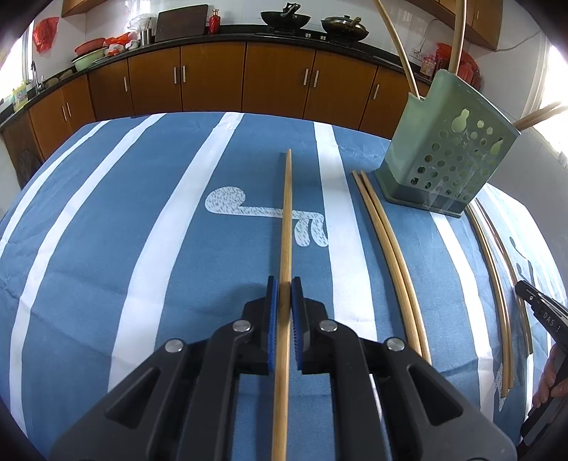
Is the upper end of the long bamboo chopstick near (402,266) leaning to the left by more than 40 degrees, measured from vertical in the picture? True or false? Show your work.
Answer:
Ends: upper (361,171); lower (428,365)
Result: false
